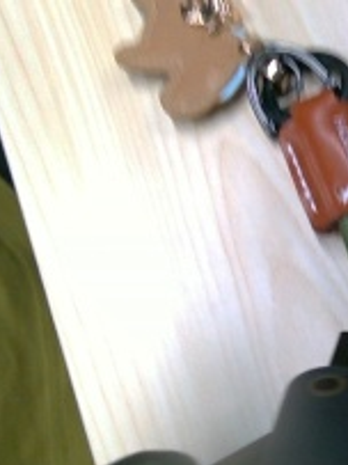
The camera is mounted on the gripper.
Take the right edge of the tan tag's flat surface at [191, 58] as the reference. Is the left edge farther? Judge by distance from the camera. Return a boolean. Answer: true
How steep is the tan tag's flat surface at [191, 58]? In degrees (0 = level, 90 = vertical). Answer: 2°
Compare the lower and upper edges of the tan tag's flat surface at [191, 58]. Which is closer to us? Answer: lower
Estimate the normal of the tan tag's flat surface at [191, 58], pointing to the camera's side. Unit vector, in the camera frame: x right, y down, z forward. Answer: (-0.57, -0.25, -0.78)
